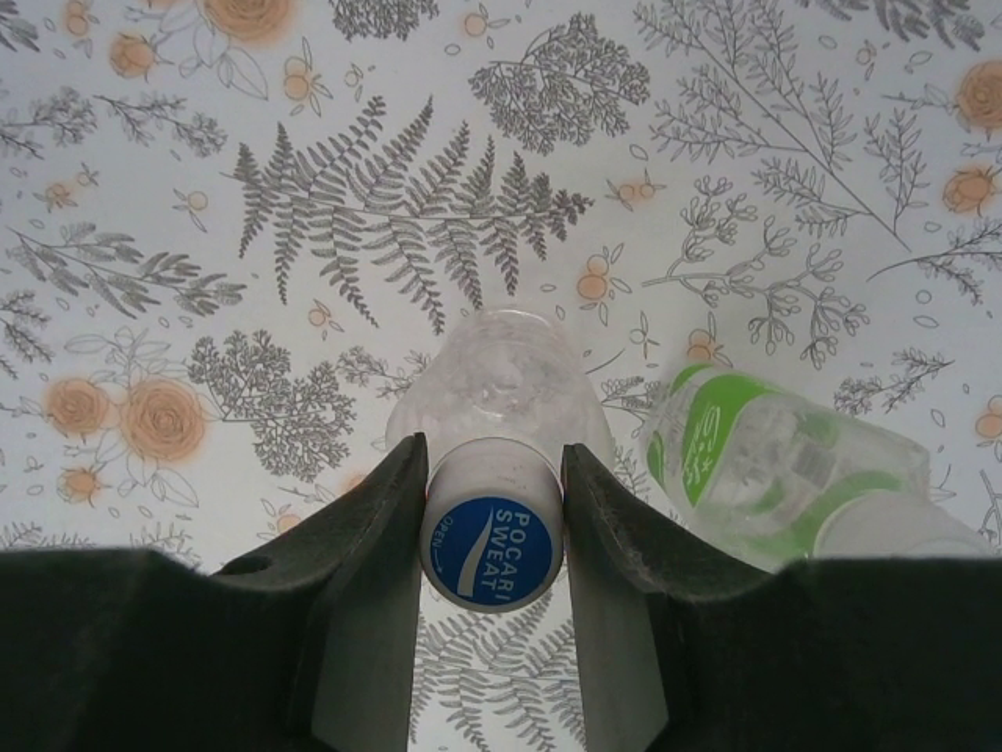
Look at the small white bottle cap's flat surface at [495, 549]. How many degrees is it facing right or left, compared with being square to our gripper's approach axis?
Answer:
0°
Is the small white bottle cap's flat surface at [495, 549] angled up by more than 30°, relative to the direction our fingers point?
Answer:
yes
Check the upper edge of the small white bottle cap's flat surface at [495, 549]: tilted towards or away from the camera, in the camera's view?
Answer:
towards
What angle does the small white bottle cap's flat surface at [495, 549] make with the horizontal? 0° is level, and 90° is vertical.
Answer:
2°
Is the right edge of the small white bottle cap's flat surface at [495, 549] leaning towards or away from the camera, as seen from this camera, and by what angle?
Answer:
1° towards
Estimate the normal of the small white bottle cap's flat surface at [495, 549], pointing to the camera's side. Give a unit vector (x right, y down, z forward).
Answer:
[-0.01, 0.18, -0.98]
